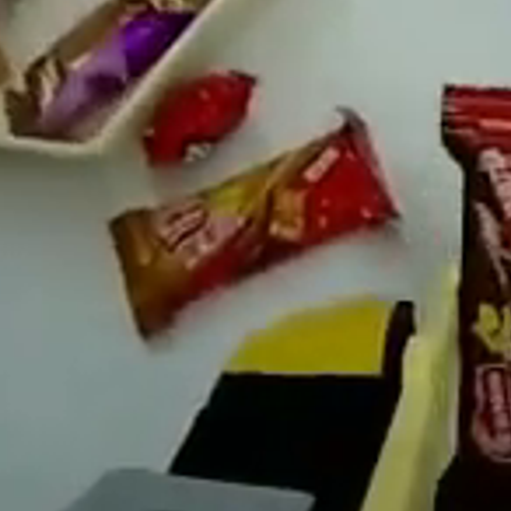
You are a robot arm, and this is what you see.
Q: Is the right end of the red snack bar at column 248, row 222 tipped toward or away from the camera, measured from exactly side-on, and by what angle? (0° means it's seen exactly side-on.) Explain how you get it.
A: Ends: right column 383, row 162; left column 114, row 279
Axis, left to right (right, down, forward): x=0.89, y=-0.41, z=-0.19
Result: Toward by 11°.
